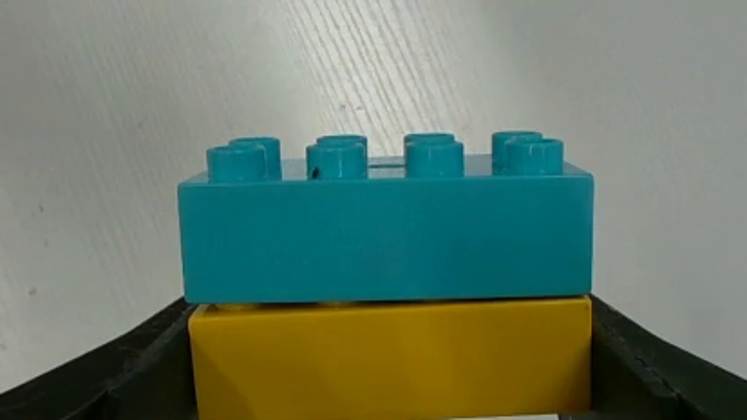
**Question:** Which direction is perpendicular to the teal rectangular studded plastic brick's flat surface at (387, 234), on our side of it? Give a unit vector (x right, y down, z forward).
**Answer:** [0.00, 0.11, -0.99]

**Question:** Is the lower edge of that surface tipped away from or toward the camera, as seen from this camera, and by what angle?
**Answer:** away from the camera by 8°

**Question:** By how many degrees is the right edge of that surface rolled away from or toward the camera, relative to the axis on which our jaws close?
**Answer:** away from the camera by 3°

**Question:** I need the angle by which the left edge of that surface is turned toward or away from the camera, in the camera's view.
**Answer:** toward the camera by 1°

